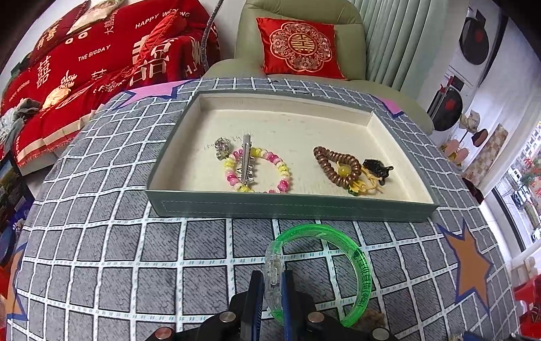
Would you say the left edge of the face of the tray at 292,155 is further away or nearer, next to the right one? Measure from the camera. Nearer.
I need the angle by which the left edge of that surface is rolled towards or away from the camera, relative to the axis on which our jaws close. 6 deg towards.
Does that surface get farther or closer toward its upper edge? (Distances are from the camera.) Farther.
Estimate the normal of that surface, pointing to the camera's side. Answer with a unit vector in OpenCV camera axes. x=0.12, y=-0.75, z=-0.66
